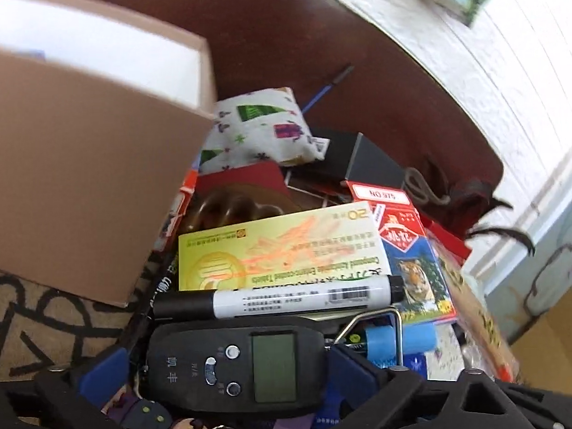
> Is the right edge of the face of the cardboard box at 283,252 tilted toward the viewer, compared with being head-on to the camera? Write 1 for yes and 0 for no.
1
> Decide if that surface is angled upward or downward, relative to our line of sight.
Up
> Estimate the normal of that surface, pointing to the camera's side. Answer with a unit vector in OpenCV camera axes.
(-0.17, -0.63, -0.76)
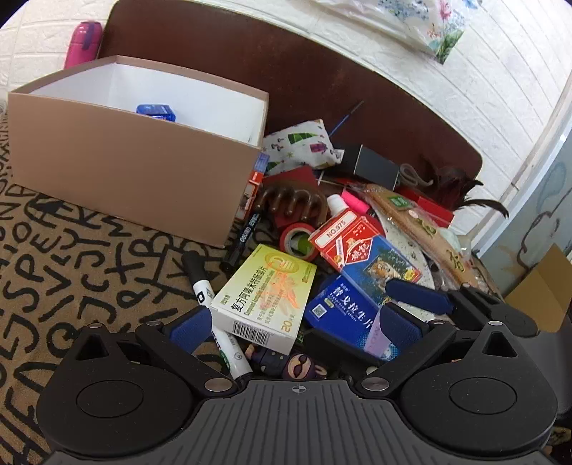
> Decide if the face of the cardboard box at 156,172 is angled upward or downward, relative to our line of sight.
Down
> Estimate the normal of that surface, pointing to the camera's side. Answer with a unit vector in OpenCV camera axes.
(0.04, 0.66, -0.75)
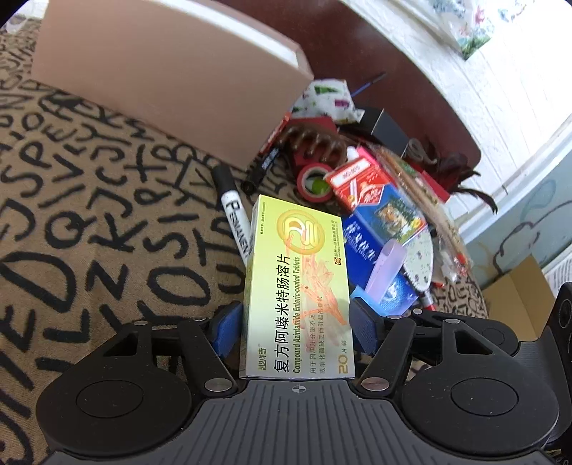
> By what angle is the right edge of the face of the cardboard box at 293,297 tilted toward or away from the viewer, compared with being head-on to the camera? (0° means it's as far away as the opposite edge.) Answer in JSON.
{"direction": "away", "degrees": 23}
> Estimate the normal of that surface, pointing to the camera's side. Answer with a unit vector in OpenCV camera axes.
(0.34, -0.51, -0.79)
